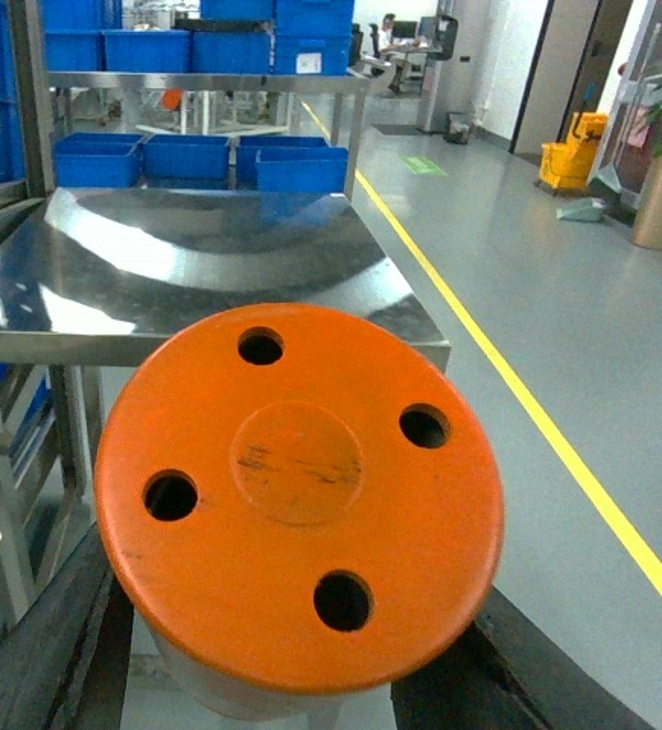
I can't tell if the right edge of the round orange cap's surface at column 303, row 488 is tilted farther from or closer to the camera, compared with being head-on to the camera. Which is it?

Farther from the camera.

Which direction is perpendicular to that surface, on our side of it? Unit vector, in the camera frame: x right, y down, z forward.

(0.24, -0.22, -0.95)

